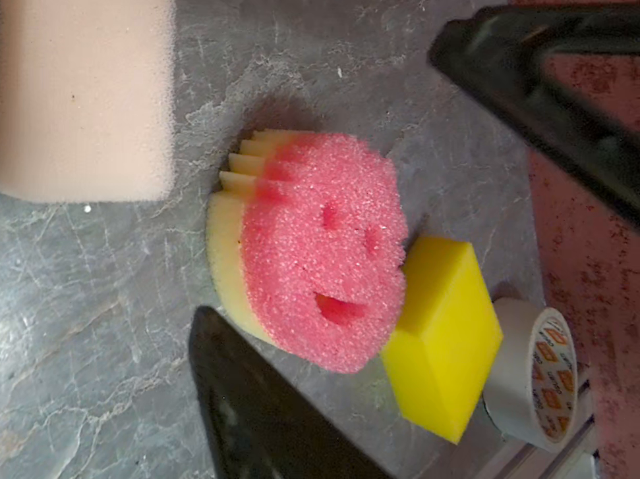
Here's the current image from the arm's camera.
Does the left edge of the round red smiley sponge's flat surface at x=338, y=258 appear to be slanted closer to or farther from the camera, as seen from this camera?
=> Closer.
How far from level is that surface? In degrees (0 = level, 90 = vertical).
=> 1°.
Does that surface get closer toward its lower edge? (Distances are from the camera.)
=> No.
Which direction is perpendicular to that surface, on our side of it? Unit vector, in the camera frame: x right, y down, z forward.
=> (0.86, 0.14, -0.50)
